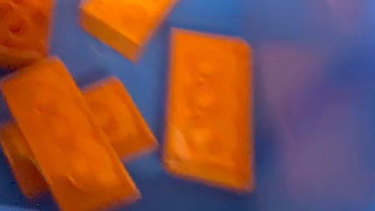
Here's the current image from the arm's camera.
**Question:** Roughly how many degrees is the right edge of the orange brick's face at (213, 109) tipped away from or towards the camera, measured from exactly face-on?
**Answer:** 12° away from the camera

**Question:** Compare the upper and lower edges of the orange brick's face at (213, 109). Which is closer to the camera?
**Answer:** the lower edge

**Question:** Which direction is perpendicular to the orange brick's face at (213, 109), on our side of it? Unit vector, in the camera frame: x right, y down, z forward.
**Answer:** [0.17, -0.33, -0.93]

